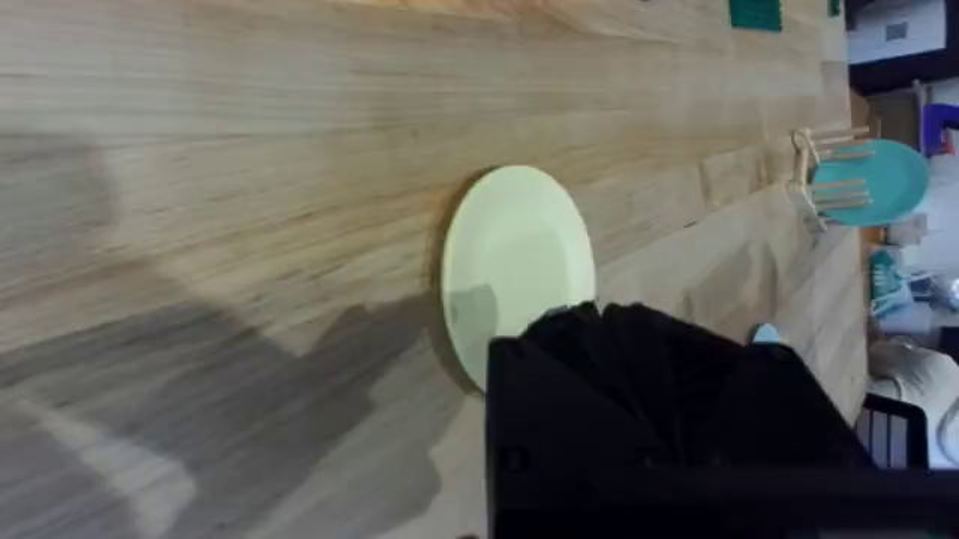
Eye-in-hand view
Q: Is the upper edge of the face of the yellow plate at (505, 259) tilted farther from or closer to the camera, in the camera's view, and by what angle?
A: 1 degree farther
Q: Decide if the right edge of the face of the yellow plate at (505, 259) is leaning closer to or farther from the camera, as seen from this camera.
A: farther
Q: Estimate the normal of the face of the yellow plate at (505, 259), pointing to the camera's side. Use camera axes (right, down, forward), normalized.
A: (0.73, 0.00, -0.68)
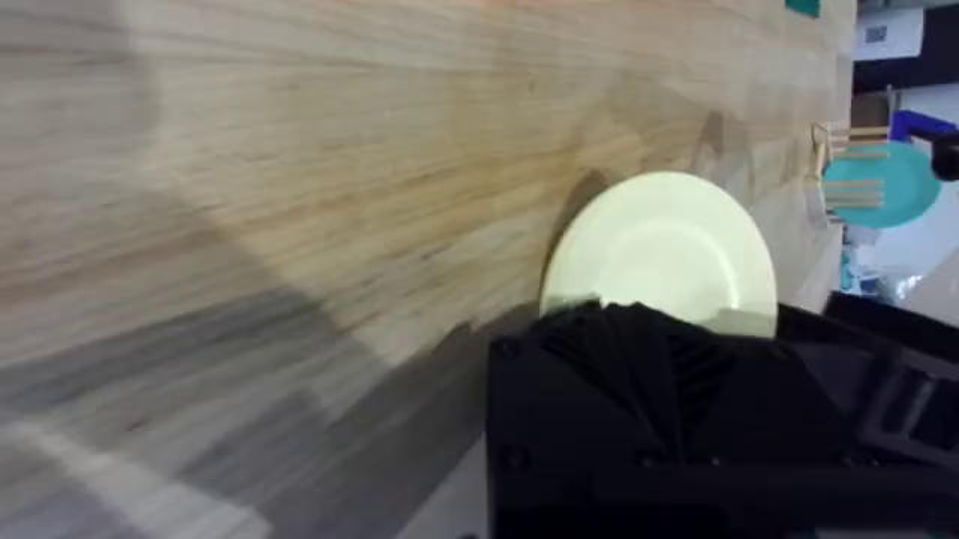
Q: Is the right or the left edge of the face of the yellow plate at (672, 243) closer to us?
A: left
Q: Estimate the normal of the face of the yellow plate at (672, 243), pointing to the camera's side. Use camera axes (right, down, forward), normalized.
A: (0.33, 0.18, -0.93)
